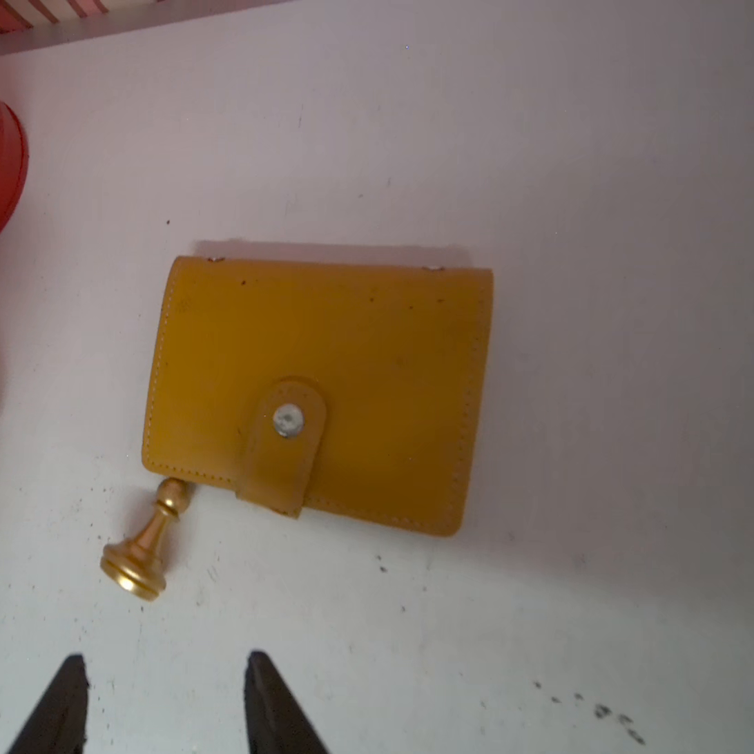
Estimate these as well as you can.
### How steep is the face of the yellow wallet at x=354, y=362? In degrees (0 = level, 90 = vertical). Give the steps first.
Normal (right, down, forward): [0.05, -0.18, -0.98]
Up: [0.07, -0.25, -0.97]
Result: 4°

